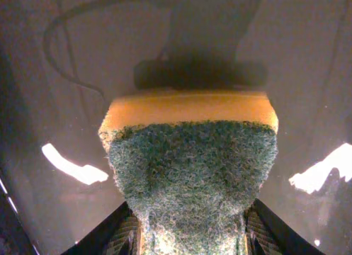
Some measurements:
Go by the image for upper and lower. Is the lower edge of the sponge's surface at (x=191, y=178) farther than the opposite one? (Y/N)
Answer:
Y
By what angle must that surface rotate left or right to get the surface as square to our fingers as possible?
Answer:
Turn it left by 1°.
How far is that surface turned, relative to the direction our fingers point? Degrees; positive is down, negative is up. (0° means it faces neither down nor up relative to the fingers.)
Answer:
0
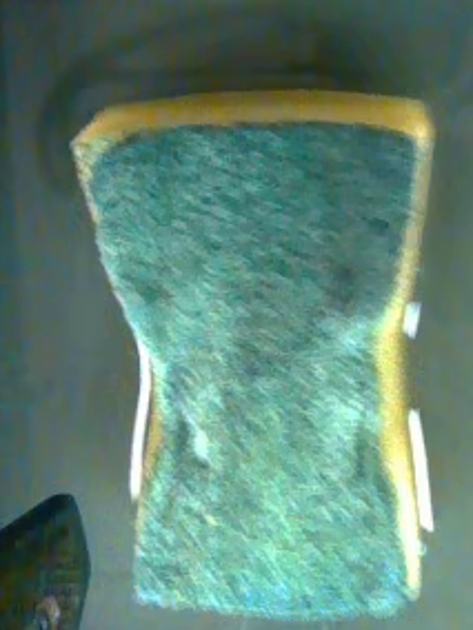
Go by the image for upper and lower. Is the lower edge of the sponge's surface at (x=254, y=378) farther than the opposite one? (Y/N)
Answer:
Y
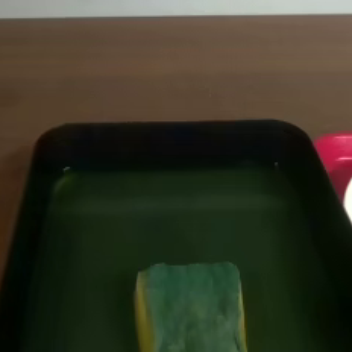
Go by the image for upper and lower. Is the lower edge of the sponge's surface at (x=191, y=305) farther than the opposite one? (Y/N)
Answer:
N
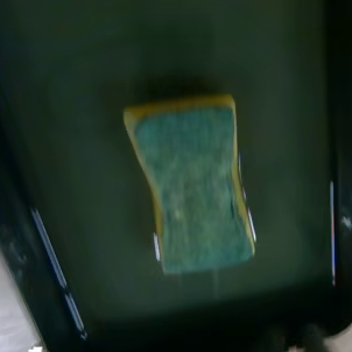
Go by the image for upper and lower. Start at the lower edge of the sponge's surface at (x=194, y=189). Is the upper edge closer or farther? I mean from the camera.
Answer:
Closer.
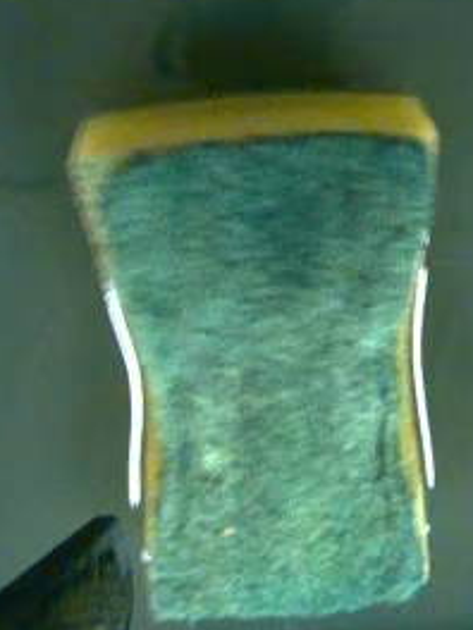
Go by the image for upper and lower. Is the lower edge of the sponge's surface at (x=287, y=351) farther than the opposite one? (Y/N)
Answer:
Y
